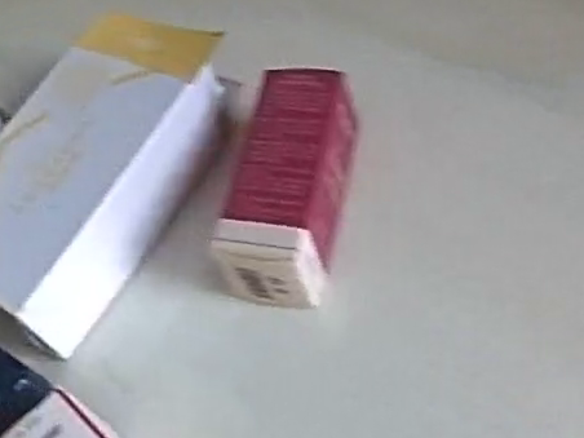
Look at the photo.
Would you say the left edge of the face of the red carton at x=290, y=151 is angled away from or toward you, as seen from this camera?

away

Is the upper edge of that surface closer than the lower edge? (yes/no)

no

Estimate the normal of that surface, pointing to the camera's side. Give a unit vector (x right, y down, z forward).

x=-0.23, y=-0.51, z=-0.83

